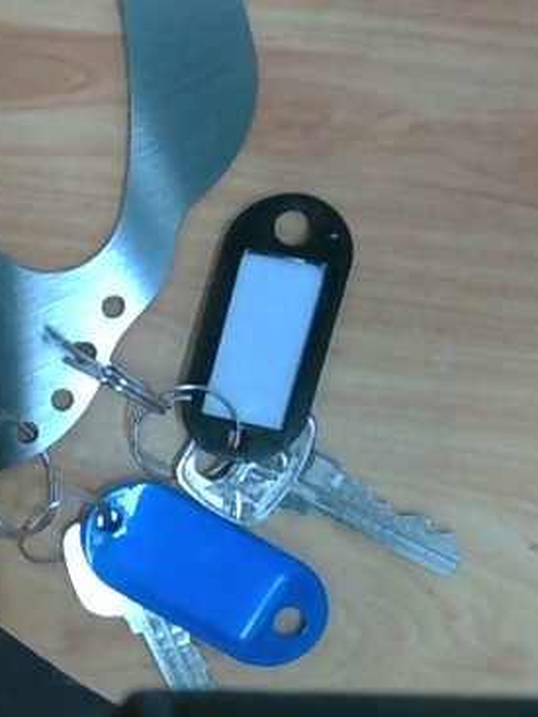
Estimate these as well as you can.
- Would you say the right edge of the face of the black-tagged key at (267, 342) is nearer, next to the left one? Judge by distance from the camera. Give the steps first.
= Normal (right, down, forward): [0.25, 0.00, -0.97]
Result: nope
